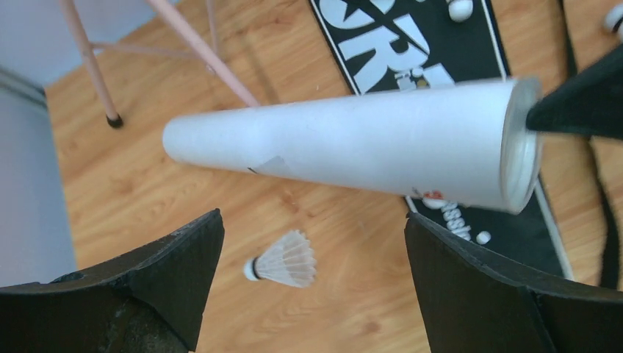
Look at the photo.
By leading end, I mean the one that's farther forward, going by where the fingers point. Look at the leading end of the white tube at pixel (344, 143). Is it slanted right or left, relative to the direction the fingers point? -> Left.
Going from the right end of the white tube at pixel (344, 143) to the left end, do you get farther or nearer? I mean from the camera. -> Farther.
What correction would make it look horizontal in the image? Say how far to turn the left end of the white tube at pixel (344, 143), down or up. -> 0 degrees.
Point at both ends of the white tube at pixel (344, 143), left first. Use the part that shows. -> (163, 143) and (541, 144)
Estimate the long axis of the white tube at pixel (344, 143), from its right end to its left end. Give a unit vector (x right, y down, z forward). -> (-0.68, -0.08, 0.73)
